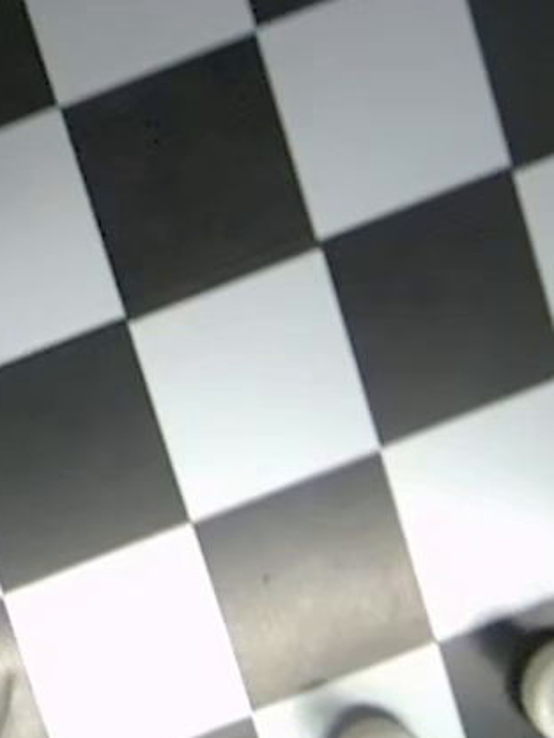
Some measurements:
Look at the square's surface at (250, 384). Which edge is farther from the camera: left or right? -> Right.
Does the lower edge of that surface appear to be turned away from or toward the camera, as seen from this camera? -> Away.
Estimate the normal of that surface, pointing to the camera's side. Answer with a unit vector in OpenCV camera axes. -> (0.37, 0.21, -0.91)
